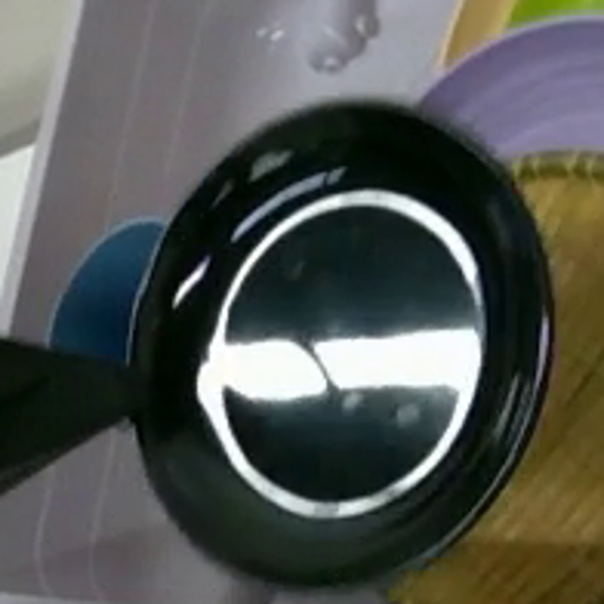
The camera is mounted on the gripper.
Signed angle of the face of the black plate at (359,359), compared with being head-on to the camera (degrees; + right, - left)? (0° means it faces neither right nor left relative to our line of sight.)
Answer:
-39
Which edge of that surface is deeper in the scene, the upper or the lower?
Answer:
Upper
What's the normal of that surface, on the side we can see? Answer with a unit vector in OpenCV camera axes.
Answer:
x=-0.65, y=-0.19, z=-0.73
